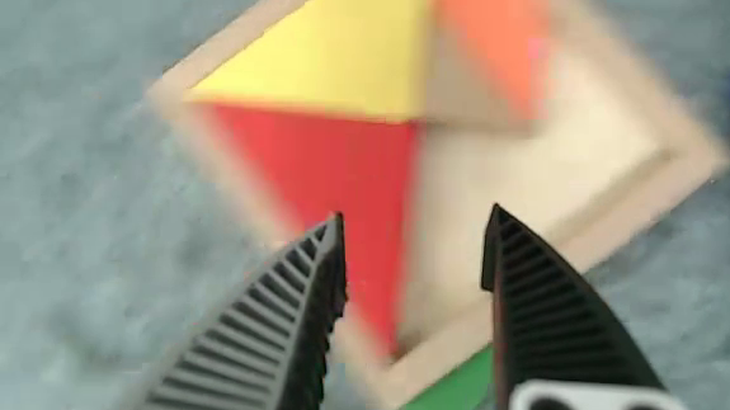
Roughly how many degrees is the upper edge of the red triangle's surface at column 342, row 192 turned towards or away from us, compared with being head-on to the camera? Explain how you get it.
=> Normal (right, down, forward): (-0.16, -0.04, -0.99)
Result: away by 4 degrees
